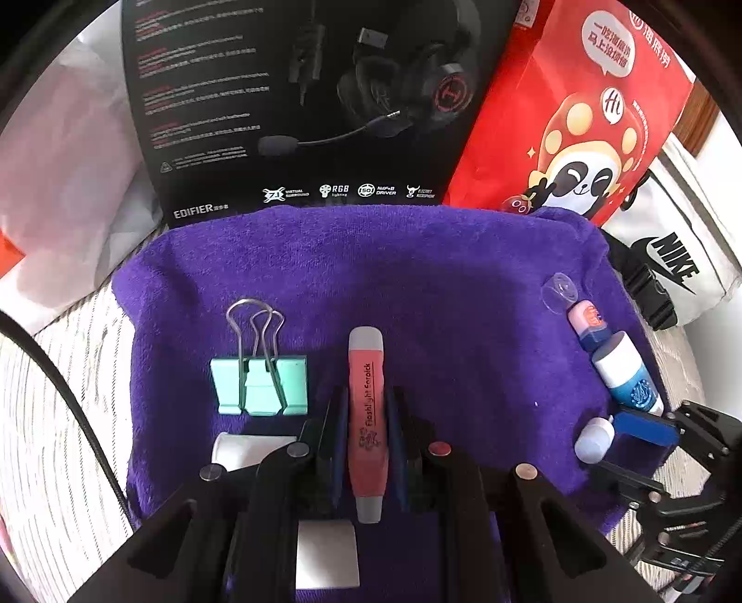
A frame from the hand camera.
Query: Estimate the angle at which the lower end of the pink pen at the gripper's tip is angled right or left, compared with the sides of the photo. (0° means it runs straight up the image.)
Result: Right by 1°.
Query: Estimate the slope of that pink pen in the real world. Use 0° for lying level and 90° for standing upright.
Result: 1°.
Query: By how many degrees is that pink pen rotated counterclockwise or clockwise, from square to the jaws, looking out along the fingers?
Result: Counterclockwise by 1°.
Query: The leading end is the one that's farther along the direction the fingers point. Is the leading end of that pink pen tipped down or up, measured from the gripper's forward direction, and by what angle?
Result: Up by 48°.
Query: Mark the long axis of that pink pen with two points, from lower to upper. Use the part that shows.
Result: (x=368, y=523) and (x=366, y=326)
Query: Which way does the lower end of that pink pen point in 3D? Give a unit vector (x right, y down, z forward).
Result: [0.02, 0.86, -0.52]
